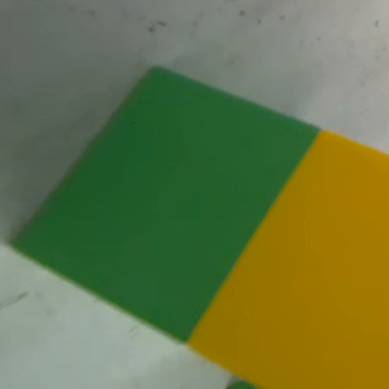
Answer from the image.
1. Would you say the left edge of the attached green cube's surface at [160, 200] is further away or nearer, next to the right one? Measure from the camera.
Further away
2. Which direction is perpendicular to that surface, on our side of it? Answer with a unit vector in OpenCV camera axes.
x=-0.69, y=-0.28, z=-0.67
